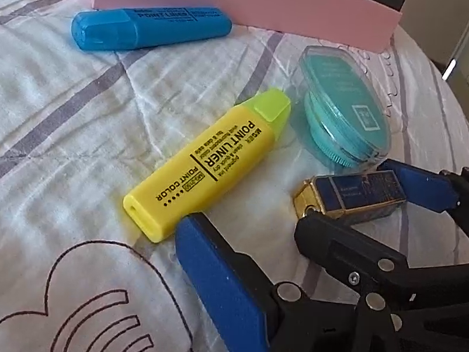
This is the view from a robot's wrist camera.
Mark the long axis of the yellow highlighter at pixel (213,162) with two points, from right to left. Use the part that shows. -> (287,96) and (134,223)
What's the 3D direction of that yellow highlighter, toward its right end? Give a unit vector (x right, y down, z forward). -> x=0.57, y=-0.49, z=0.66
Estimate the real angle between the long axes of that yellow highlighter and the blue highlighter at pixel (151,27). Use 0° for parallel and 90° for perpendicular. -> 16°
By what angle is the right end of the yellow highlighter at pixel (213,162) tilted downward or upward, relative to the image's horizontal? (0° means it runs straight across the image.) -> Up by 40°
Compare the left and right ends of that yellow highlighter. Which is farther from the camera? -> Right
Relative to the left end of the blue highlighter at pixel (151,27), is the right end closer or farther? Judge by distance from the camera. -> Farther
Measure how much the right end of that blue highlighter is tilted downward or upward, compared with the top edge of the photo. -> Up by 5°
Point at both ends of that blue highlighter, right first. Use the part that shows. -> (231,21) and (71,35)
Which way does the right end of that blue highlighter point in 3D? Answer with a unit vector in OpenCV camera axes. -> x=0.72, y=-0.25, z=0.65
